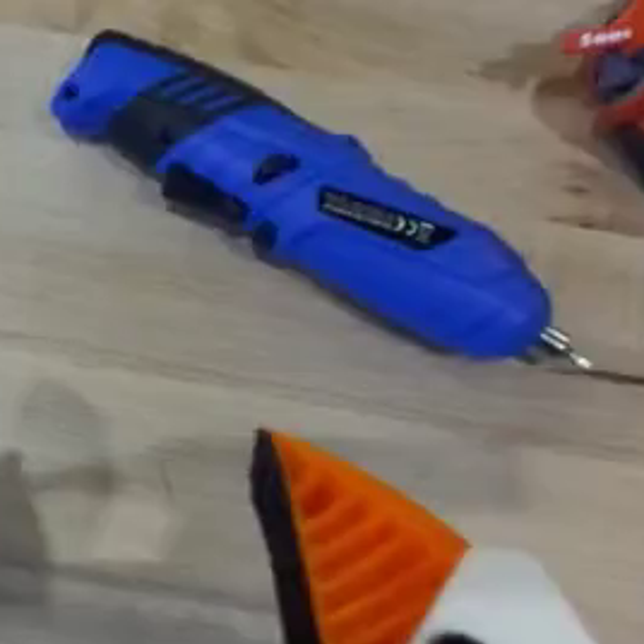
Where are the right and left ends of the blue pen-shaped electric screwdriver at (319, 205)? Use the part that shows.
(587, 366) and (74, 57)
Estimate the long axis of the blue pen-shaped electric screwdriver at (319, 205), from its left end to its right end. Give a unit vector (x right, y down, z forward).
(0.83, 0.56, 0.03)
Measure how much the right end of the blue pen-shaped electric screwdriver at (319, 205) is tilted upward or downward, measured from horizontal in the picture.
31 degrees down
